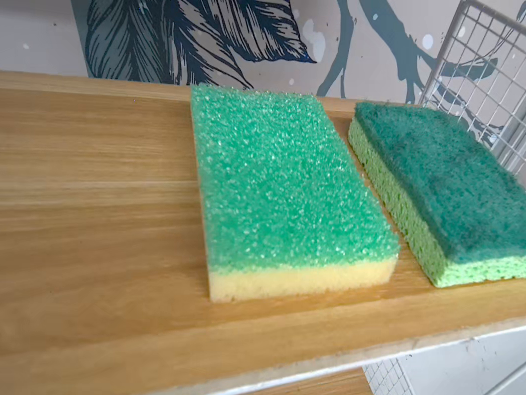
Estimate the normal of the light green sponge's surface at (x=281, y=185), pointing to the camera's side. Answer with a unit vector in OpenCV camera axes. x=0.09, y=-0.79, z=-0.61
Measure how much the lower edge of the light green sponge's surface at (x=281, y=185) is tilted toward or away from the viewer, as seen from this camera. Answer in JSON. {"direction": "toward", "degrees": 54}
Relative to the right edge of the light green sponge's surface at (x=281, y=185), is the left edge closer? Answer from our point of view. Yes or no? Yes.
